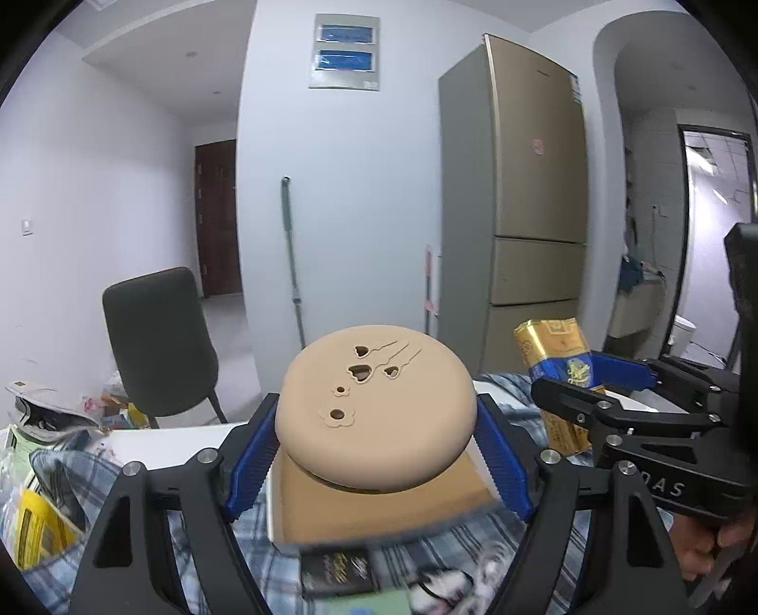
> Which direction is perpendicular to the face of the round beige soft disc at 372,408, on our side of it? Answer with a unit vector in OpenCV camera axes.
[0.02, -0.83, -0.56]
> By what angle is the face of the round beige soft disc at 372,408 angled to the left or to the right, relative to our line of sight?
0 degrees
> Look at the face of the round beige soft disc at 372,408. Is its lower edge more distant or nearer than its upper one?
Nearer
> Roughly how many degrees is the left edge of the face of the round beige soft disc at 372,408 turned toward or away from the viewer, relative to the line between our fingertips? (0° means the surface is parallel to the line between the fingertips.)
0 degrees
